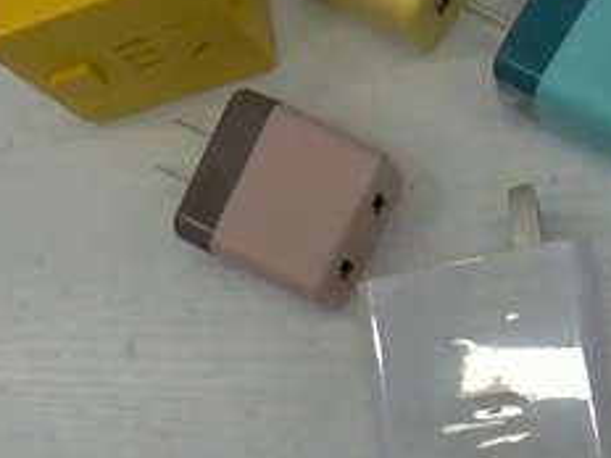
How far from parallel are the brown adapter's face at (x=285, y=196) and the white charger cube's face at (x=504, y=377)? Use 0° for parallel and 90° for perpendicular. 3 degrees.
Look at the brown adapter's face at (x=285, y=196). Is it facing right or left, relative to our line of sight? Left.
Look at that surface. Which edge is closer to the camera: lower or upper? Lower.
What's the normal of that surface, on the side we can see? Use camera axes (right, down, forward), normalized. (-0.25, -0.21, -0.95)
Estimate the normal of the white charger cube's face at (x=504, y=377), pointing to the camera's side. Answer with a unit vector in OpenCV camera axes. (-0.28, -0.24, -0.93)
